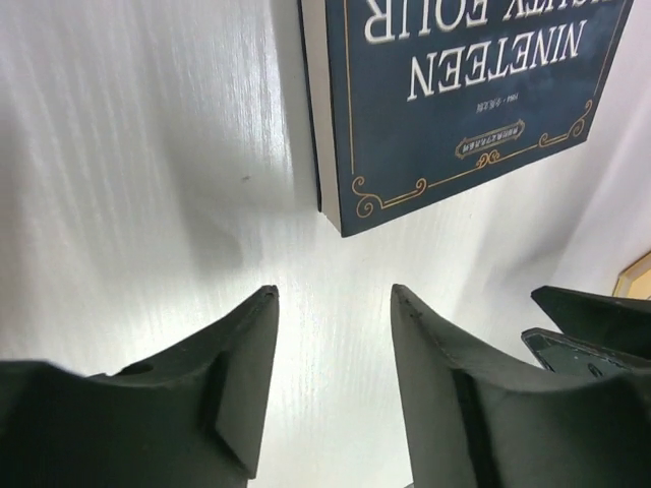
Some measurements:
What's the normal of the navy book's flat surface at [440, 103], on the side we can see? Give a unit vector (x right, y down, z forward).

x=0.49, y=0.50, z=-0.72

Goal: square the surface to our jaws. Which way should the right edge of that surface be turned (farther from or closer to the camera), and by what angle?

turn it 31 degrees closer to the camera

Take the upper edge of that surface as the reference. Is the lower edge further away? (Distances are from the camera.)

yep

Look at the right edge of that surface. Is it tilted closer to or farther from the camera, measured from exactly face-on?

farther

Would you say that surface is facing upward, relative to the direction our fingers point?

yep

